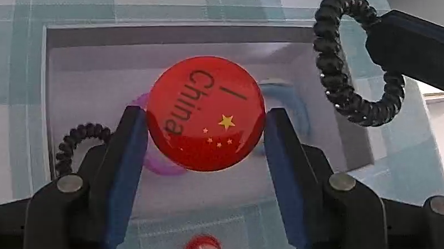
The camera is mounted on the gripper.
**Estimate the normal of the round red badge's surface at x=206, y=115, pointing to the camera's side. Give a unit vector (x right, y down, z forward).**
(0.00, -0.14, -0.99)

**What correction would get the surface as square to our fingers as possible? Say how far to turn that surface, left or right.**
Turn it 5 deg right

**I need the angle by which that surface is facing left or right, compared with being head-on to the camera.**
3 deg left

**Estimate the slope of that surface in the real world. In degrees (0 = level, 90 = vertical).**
22 deg

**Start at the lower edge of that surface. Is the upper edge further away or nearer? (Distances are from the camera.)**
Further away

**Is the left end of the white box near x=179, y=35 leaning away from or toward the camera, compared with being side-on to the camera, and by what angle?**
18 deg toward the camera

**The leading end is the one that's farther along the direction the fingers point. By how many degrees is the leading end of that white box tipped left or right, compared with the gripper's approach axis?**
71 deg right

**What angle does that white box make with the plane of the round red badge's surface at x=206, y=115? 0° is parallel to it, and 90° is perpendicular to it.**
21 deg

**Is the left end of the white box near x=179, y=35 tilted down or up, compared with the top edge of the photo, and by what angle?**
1 deg down

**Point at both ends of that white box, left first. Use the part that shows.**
x=46, y=38 and x=313, y=32

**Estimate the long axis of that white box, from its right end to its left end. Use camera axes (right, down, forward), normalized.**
(-0.92, 0.11, -0.37)

